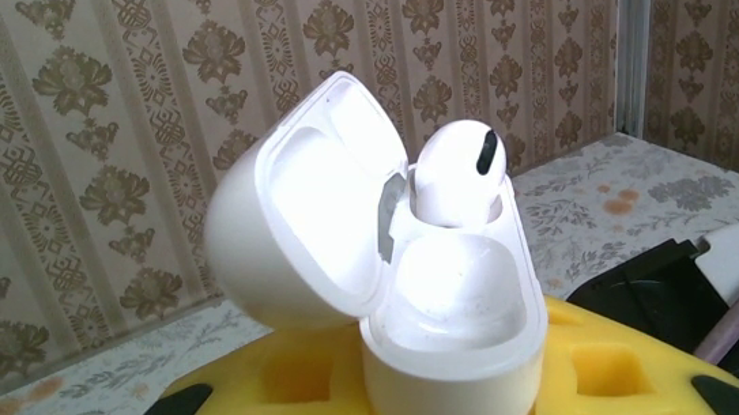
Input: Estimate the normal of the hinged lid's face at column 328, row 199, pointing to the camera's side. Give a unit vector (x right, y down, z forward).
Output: (0.78, -0.50, -0.37)
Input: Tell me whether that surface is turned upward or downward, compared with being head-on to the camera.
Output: Up.
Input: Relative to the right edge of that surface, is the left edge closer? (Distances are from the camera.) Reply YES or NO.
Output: YES
